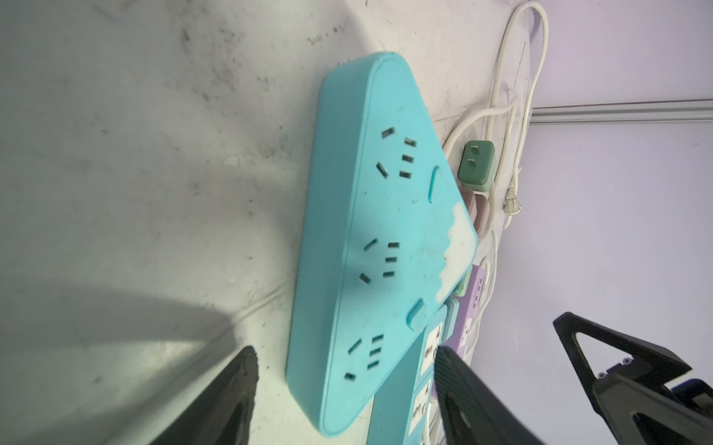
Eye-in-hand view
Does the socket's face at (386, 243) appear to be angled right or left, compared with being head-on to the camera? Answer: right
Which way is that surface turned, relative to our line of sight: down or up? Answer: down
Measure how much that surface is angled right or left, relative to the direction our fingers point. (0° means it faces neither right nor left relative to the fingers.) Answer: right by 39 degrees
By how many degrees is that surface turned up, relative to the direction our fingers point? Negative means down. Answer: 12
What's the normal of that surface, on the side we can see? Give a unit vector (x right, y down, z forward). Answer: [0.64, 0.21, -0.74]
